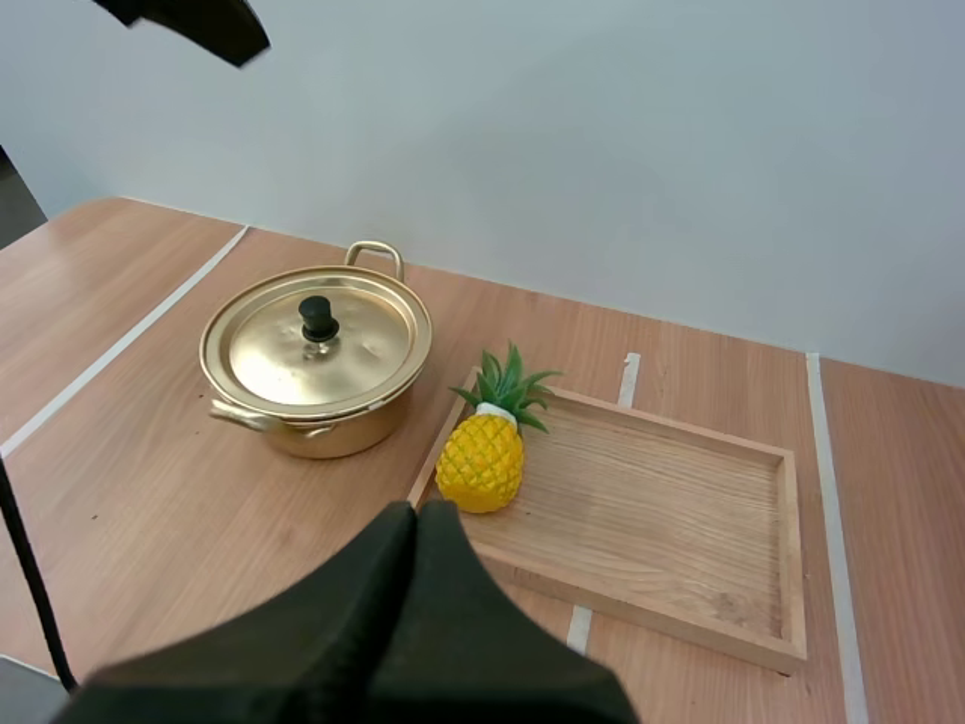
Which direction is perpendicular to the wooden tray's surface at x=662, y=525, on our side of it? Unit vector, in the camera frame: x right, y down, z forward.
x=0.03, y=-0.70, z=-0.71
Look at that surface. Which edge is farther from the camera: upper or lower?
The upper edge.
